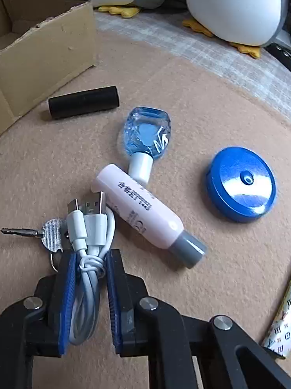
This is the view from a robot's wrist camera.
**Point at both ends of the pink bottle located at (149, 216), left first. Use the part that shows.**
(99, 172) and (198, 261)

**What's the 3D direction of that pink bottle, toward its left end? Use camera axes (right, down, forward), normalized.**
(-0.75, -0.65, 0.11)

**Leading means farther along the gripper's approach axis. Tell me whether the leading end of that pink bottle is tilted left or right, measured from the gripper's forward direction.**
Left.

